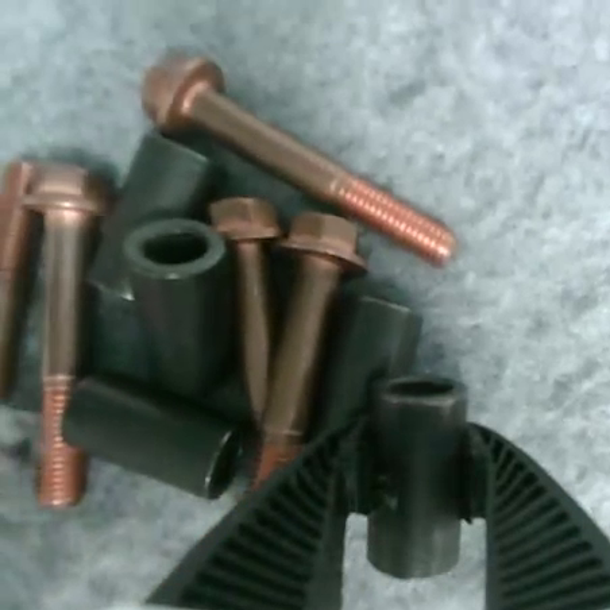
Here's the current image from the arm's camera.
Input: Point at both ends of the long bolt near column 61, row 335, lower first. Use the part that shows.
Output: column 53, row 507 and column 71, row 165
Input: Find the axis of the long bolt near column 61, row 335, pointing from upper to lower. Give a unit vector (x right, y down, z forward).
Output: [-0.06, 1.00, 0.00]
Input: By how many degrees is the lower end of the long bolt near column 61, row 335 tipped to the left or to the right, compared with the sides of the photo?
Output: Left by 3°.
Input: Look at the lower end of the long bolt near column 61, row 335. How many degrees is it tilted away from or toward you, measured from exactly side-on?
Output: Away by 4°.
